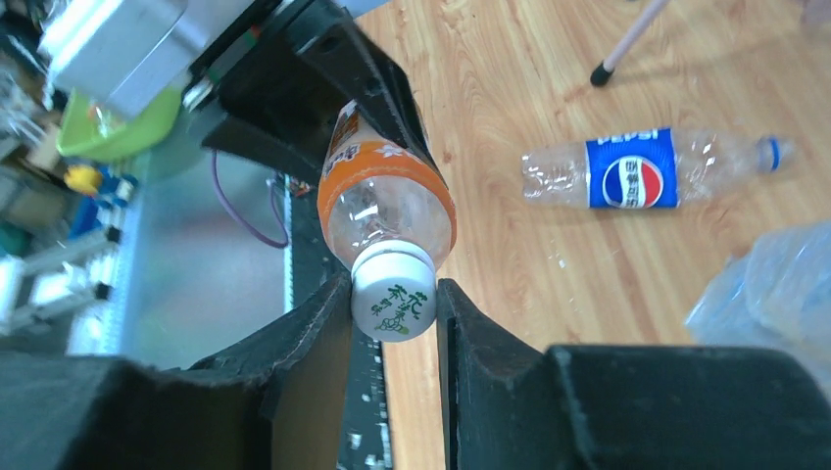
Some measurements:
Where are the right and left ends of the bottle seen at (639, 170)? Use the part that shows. (792, 159) and (523, 178)
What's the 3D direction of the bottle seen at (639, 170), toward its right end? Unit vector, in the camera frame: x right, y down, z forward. x=0.97, y=-0.04, z=-0.24
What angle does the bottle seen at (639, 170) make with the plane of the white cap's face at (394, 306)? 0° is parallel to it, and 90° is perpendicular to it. 12°
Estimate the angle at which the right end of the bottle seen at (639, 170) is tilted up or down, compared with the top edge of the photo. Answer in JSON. {"direction": "up", "degrees": 4}
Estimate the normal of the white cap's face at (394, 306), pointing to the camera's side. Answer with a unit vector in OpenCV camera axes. x=-0.01, y=0.32, z=-0.95
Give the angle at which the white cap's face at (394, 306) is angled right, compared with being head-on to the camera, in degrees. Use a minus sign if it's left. -4
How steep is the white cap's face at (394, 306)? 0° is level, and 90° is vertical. 46°
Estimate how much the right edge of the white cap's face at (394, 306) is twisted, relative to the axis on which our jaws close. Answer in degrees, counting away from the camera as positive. -1
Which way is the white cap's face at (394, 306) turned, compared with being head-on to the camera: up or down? down
